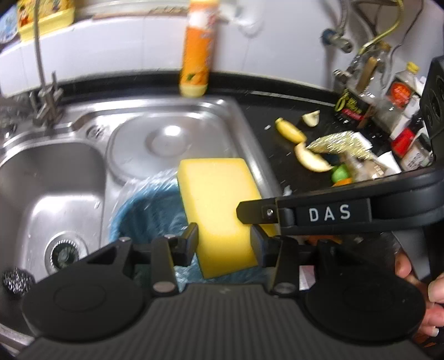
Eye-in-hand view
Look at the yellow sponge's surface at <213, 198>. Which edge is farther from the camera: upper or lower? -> the upper edge
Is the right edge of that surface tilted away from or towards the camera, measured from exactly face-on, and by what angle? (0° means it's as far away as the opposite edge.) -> away from the camera by 11 degrees
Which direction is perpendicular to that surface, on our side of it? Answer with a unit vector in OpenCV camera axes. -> [0.19, -0.61, -0.77]
